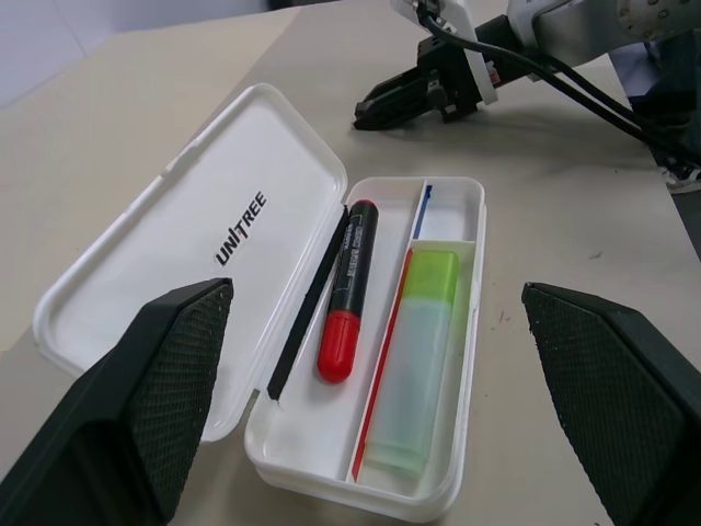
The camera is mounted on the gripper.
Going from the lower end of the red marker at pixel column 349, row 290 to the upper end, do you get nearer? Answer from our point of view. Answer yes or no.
No
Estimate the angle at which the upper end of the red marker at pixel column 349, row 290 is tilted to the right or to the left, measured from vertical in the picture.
Right by 10 degrees
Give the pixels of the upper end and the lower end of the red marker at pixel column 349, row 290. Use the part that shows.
column 365, row 200 and column 332, row 382
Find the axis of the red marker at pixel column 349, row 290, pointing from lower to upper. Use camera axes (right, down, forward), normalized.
(0.14, -0.71, 0.69)
